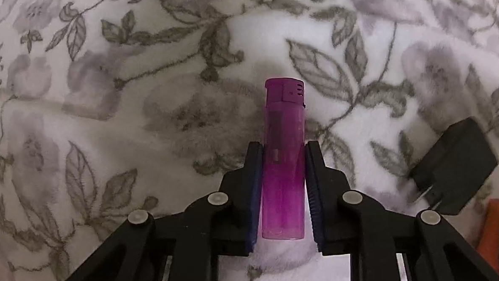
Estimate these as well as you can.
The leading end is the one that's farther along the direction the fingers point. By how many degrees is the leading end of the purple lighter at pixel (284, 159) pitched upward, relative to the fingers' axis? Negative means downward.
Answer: 49
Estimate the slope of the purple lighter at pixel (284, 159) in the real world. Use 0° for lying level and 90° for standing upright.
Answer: 2 degrees
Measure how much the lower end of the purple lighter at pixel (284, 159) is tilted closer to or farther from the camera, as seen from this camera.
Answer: closer by 10 degrees
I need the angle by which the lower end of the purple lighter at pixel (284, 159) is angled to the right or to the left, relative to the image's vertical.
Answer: left by 1 degree
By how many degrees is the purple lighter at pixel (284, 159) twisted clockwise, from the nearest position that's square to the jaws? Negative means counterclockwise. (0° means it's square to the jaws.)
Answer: 1
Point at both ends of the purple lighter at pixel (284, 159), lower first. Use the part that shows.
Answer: (283, 239) and (285, 77)
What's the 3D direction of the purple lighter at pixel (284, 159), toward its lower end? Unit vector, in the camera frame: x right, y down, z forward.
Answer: (-0.06, 0.97, -0.23)
